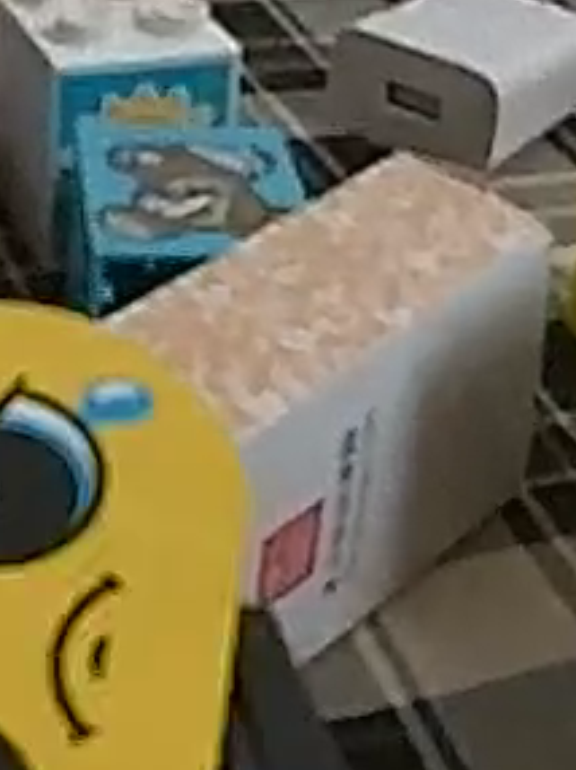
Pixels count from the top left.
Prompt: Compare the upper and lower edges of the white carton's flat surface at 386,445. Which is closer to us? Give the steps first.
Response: Normal (right, down, forward): (0.79, 0.39, -0.48)
Result: upper

